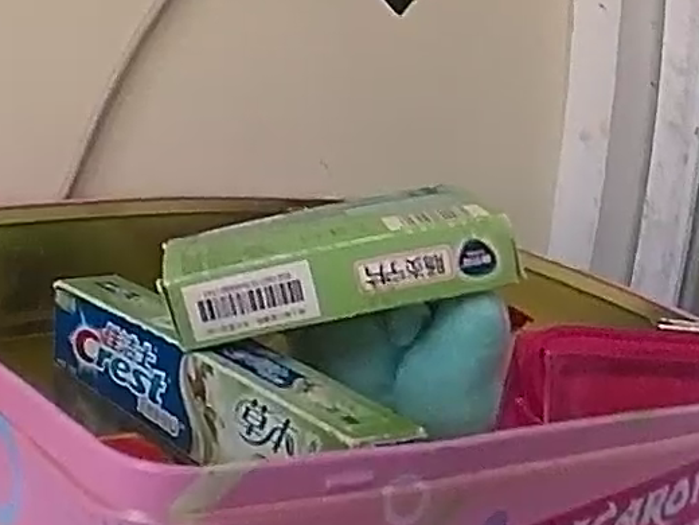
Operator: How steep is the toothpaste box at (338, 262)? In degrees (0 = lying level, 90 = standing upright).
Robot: 18°
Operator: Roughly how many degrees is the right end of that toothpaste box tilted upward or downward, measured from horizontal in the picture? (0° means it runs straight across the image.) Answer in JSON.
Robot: {"direction": "up", "degrees": 12}
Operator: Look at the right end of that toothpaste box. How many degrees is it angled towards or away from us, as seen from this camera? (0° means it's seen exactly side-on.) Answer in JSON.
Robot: {"direction": "away", "degrees": 9}
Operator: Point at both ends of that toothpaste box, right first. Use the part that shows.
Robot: (511, 227) and (165, 303)
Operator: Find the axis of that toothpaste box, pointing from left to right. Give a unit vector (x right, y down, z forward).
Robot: (0.96, -0.24, 0.17)
